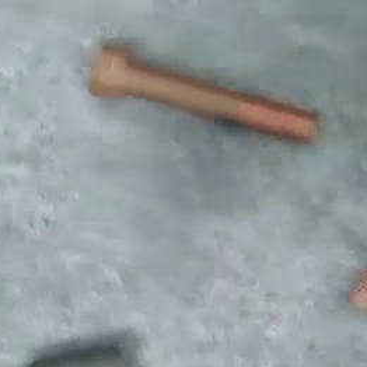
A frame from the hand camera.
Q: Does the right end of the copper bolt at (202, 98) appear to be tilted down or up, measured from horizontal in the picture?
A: Down.
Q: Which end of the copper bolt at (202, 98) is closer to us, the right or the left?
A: Left.
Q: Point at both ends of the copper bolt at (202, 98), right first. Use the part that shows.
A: (318, 130) and (92, 67)
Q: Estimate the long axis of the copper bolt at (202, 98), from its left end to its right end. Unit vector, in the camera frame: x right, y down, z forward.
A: [0.93, 0.27, 0.25]
